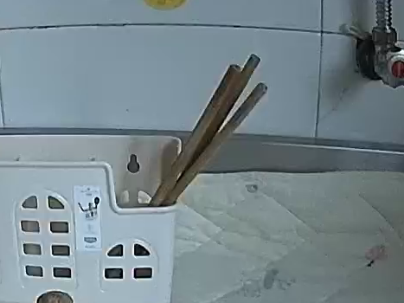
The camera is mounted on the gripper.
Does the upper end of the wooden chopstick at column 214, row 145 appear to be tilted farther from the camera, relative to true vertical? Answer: No
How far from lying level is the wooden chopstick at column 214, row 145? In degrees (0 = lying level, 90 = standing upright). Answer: 53°
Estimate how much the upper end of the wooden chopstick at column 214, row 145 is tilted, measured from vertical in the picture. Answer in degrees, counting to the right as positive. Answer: 40
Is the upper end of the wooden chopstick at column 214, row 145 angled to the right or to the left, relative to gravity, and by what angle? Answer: 33° right
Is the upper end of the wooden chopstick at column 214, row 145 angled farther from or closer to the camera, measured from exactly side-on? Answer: Closer
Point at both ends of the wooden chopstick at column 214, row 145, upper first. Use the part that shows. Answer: column 264, row 84 and column 163, row 205
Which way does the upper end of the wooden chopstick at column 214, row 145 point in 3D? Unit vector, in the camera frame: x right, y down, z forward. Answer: x=0.53, y=-0.63, z=-0.57
